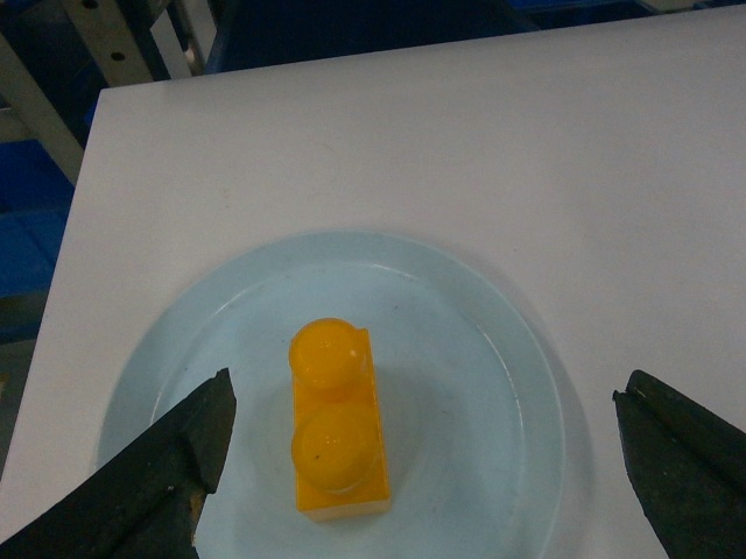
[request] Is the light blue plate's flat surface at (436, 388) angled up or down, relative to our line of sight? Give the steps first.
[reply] Normal (right, down, forward): (-0.05, -0.56, -0.82)
Result: Up.
